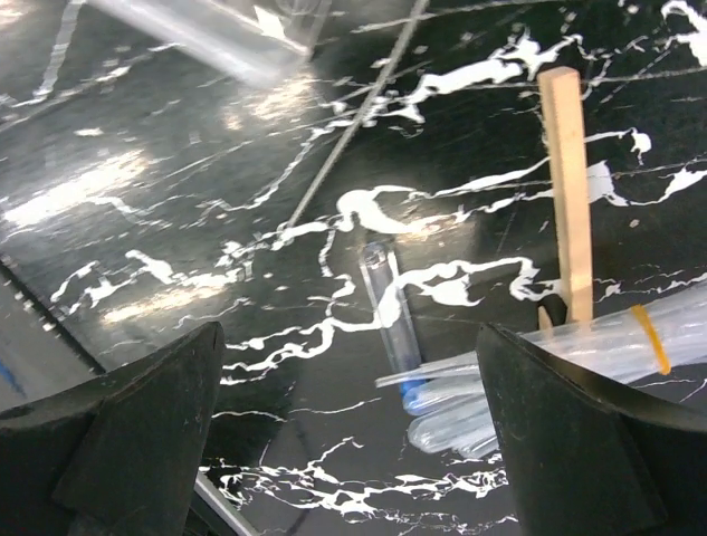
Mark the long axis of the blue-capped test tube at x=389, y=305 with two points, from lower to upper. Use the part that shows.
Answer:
x=410, y=370 and x=370, y=242
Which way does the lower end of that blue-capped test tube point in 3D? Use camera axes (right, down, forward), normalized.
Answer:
x=0.29, y=0.82, z=0.49
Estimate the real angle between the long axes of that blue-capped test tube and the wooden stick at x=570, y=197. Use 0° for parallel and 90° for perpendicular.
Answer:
2°
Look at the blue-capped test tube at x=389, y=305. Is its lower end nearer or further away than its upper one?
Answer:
further away
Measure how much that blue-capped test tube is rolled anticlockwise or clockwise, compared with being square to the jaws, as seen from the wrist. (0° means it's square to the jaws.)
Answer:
anticlockwise by 17°
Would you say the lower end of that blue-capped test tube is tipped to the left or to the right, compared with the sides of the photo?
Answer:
right
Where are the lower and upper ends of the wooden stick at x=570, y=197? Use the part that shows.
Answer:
x=580, y=321 and x=558, y=67
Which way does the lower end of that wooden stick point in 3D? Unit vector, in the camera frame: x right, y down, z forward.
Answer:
x=0.31, y=0.83, z=0.47
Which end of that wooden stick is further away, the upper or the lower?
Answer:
lower
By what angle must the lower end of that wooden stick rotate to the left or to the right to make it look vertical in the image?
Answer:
turn it left by 5°
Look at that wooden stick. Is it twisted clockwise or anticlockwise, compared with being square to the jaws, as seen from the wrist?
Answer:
anticlockwise
